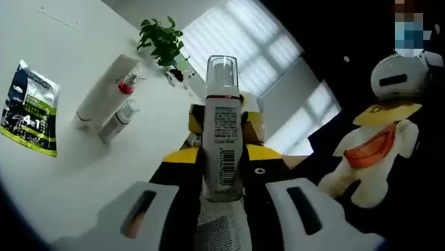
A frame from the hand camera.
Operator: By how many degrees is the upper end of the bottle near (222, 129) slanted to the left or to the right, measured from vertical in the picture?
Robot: right by 1°
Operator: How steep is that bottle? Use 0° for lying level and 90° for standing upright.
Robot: 37°
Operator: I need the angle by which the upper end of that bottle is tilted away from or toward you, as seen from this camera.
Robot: away by 15°
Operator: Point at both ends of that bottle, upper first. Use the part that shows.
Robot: (223, 55) and (221, 201)
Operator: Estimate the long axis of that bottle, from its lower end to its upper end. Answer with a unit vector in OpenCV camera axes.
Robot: (0.01, -0.97, 0.23)
